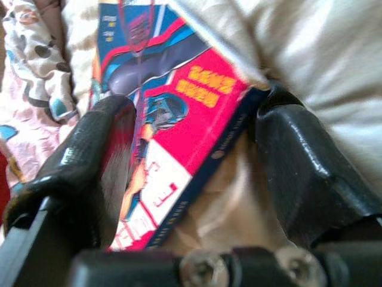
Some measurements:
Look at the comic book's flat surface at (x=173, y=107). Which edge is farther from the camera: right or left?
the left edge
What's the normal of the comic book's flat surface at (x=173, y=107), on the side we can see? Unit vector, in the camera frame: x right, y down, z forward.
(-0.77, -0.01, -0.64)
